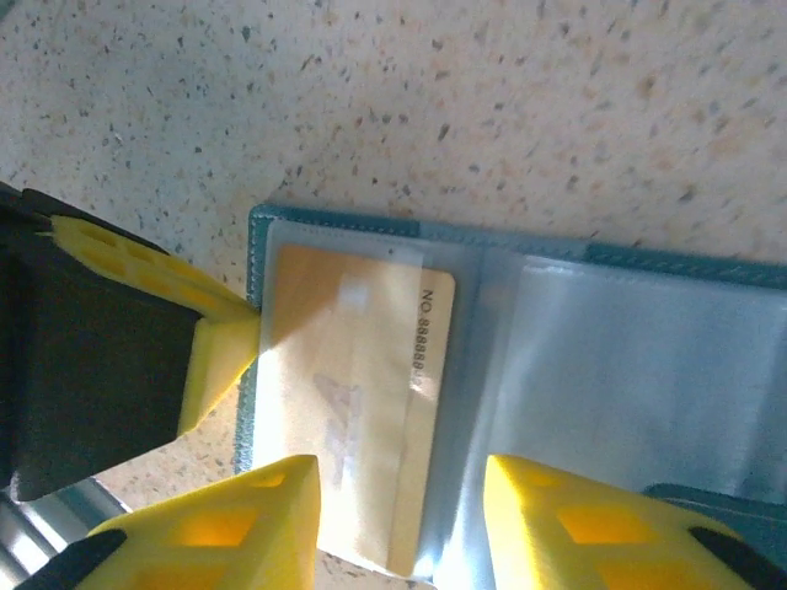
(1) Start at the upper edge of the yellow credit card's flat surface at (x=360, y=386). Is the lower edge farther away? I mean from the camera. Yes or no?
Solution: Yes.
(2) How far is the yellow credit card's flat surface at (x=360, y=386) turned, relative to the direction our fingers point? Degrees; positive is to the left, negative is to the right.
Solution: 26
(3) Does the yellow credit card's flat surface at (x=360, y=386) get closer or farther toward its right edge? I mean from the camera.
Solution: Closer.
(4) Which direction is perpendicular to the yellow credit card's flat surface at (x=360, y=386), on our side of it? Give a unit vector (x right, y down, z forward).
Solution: [-0.43, 0.12, -0.89]
